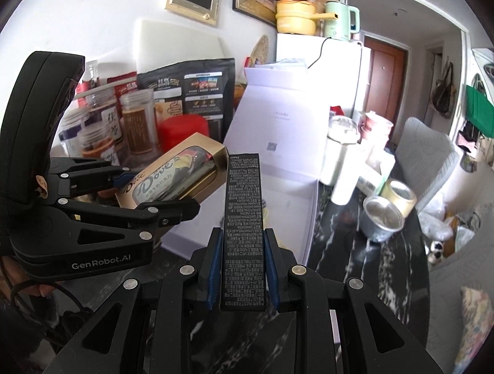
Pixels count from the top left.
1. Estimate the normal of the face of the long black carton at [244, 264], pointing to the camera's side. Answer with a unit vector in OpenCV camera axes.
x=-0.05, y=-0.63, z=-0.77
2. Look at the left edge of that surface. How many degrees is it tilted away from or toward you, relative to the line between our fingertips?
4 degrees away
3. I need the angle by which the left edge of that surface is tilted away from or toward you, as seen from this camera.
3 degrees away
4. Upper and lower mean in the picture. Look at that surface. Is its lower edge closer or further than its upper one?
closer
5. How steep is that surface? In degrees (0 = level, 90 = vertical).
14 degrees
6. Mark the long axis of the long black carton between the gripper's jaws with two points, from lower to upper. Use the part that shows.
[243, 311] and [243, 153]
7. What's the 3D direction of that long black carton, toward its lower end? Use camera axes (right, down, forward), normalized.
x=0.01, y=0.79, z=-0.61
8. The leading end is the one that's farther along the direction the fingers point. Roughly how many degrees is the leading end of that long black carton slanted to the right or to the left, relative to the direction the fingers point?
0 degrees
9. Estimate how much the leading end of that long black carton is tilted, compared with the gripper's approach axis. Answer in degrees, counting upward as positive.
37
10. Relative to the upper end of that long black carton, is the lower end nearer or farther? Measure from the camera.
nearer
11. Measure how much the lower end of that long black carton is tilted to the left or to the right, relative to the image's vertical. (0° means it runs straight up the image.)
0 degrees
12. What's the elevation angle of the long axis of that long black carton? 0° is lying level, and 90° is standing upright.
15 degrees
